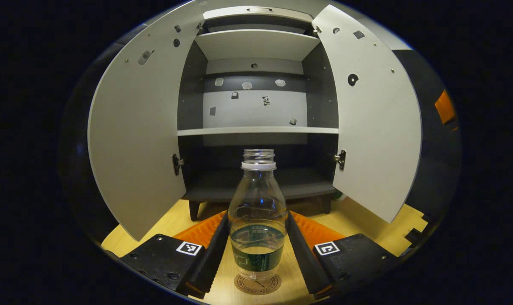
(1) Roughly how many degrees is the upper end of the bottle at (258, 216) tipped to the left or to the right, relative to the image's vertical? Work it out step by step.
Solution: Ends: upper (255, 149); lower (262, 280)
Result: Left by 3 degrees.
